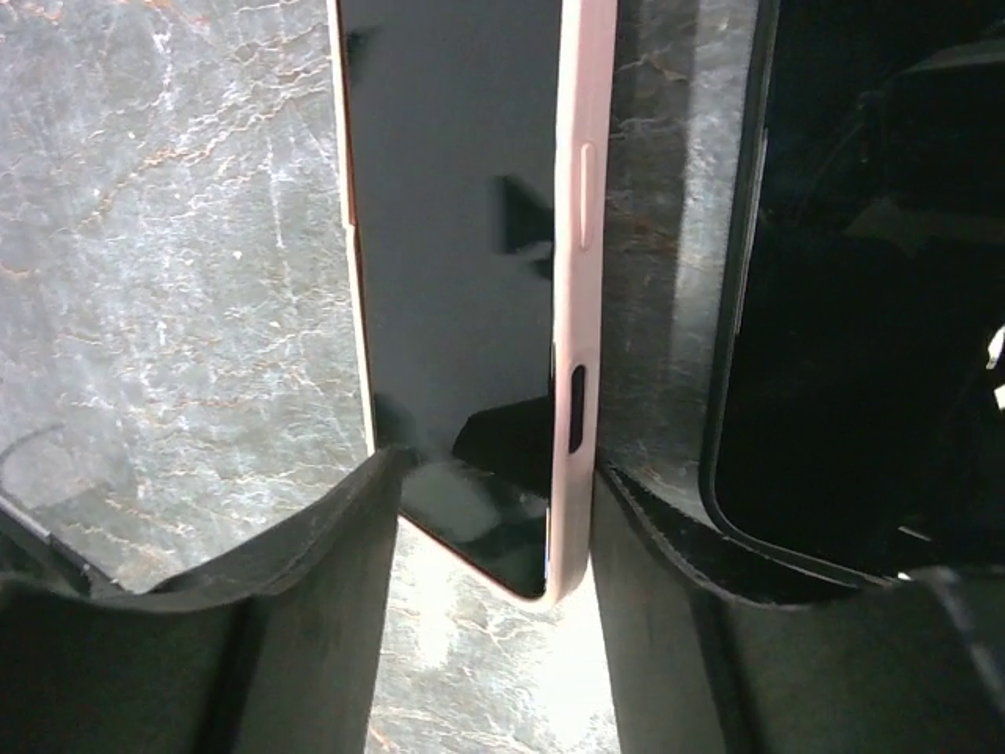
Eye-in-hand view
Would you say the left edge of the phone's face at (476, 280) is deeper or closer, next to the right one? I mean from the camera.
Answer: deeper
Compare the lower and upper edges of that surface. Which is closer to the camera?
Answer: the upper edge
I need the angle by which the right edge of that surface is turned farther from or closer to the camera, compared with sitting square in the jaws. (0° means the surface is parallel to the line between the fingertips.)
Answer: closer to the camera by 46°
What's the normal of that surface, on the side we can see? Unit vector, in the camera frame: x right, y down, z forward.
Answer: x=-0.72, y=0.22, z=-0.66
